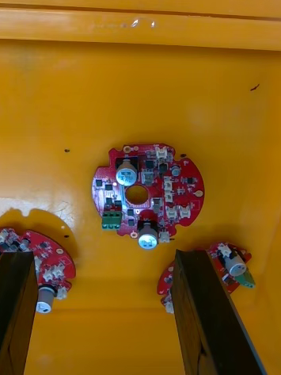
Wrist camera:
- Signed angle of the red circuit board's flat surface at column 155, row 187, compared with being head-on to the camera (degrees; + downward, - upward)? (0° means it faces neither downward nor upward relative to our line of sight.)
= 34
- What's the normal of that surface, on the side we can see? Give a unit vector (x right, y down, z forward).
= [-0.02, 0.56, -0.83]
